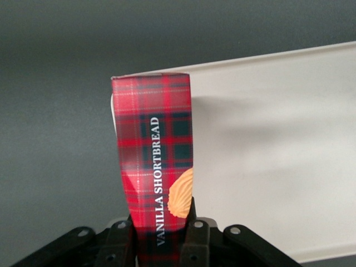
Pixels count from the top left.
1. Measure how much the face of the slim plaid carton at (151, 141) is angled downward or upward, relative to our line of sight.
down by 11°
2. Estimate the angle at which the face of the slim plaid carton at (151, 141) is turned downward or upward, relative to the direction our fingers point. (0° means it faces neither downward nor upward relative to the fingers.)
0°
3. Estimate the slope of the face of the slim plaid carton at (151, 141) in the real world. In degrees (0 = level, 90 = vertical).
4°
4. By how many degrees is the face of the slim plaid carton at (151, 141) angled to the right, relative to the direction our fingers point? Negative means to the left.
2
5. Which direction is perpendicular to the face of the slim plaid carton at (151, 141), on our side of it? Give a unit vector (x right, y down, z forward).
x=0.04, y=0.15, z=-0.99
